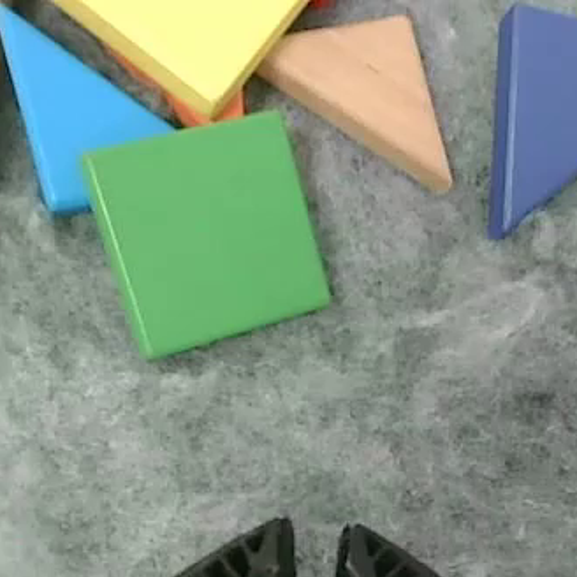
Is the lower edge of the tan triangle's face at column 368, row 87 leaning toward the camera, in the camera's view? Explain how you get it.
Normal (right, down, forward): [0.12, -0.27, -0.95]
Result: Yes.
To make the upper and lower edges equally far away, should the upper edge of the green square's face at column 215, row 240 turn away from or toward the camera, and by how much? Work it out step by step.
Normal (right, down, forward): [0.14, -0.20, -0.97]
Result: Turn it toward the camera by 15 degrees.
